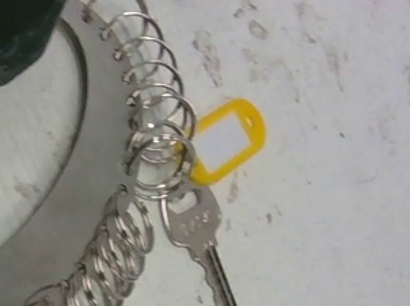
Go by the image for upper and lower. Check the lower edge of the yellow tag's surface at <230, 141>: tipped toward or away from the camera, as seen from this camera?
Toward the camera.
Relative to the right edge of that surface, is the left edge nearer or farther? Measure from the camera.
Nearer.
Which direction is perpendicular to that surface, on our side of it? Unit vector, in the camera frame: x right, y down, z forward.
[0.70, -0.28, -0.65]
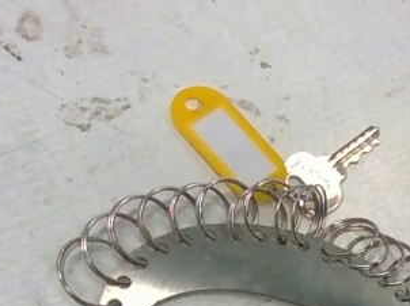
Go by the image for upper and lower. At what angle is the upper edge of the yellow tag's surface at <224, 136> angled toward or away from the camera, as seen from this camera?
29° away from the camera.
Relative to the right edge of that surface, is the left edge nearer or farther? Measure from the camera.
Nearer.
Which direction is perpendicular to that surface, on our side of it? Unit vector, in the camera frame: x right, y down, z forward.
[0.13, -0.46, -0.88]
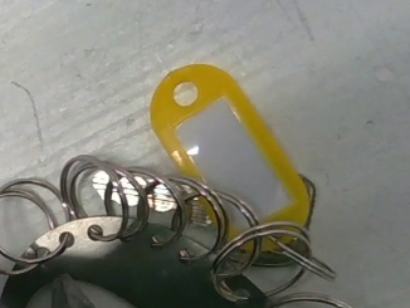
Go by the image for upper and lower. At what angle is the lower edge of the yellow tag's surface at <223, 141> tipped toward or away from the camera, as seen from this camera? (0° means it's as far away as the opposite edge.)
1° away from the camera.
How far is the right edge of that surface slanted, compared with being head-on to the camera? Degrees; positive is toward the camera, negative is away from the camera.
0
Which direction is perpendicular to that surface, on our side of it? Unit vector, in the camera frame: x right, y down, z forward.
[-0.03, 0.04, -1.00]
